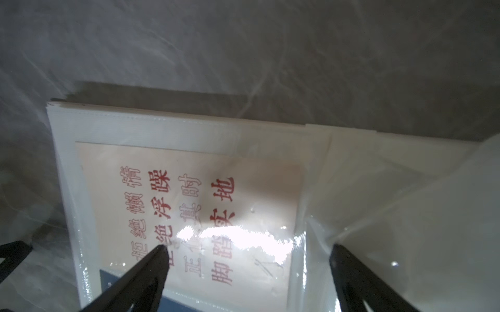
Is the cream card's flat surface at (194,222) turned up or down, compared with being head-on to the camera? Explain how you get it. Normal (right, down, forward): (-0.19, 0.21, -0.96)
Result: down
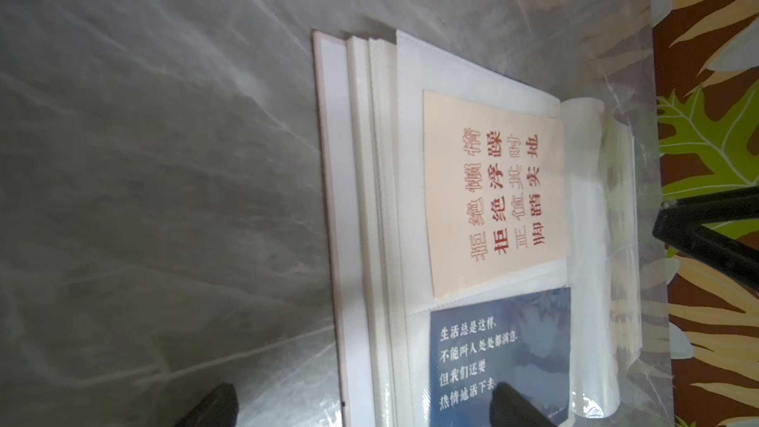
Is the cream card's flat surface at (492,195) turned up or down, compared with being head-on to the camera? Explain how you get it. Normal (right, down, forward): (0.54, -0.10, -0.83)
Result: up
